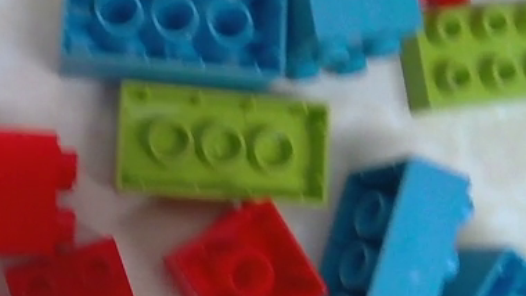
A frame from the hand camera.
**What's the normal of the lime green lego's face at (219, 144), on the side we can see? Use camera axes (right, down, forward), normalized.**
x=0.37, y=-0.15, z=-0.92

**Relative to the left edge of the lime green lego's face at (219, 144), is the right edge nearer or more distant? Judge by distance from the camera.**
more distant

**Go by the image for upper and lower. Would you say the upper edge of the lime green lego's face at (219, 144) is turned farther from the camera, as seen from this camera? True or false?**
true

